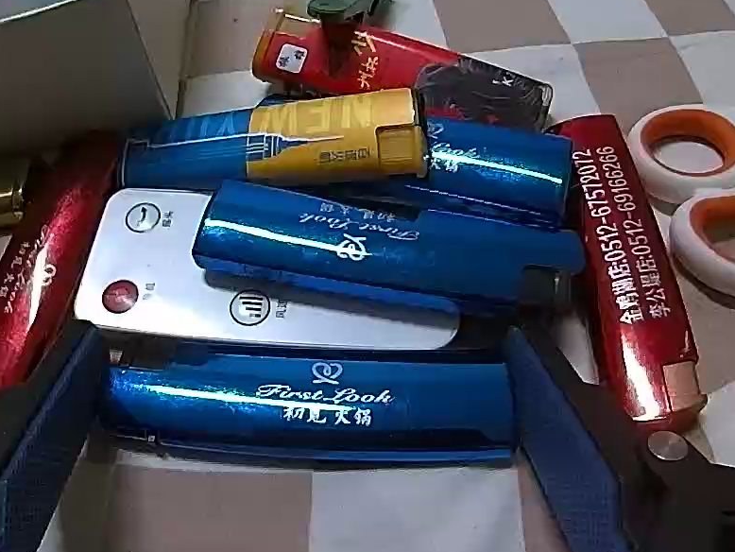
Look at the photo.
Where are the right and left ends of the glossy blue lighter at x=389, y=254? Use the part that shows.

x=583, y=276 and x=196, y=226

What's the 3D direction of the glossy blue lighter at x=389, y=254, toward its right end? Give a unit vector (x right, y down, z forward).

x=0.99, y=0.14, z=-0.09

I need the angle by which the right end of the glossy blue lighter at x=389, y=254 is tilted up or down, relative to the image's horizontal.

Down by 7 degrees.

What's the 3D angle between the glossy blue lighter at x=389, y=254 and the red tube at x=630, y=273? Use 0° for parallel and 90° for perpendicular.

83 degrees.

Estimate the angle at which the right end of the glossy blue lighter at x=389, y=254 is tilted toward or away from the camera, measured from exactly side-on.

Toward by 3 degrees.

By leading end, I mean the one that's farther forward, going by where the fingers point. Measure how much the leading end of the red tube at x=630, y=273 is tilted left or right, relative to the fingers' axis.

Right by 8 degrees.

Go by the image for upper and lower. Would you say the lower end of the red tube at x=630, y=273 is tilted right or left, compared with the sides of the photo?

Right.

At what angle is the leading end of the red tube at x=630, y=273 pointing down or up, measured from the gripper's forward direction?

Up by 34 degrees.

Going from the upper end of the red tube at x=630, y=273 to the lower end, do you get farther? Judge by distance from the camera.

No.

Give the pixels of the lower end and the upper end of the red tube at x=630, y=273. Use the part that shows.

x=657, y=436 and x=587, y=113

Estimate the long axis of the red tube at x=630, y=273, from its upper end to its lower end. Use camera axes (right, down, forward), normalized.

x=-0.05, y=0.86, z=-0.52

